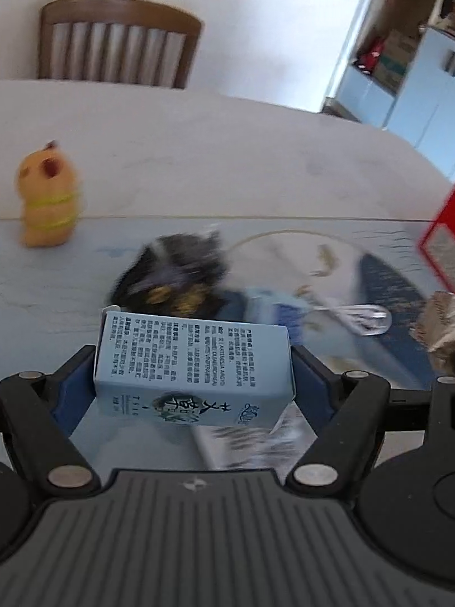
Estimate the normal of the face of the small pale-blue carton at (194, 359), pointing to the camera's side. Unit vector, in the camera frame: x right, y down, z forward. (0.14, -0.59, -0.79)
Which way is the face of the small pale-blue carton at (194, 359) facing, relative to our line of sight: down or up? up
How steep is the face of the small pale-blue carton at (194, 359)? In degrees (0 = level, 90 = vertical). 10 degrees
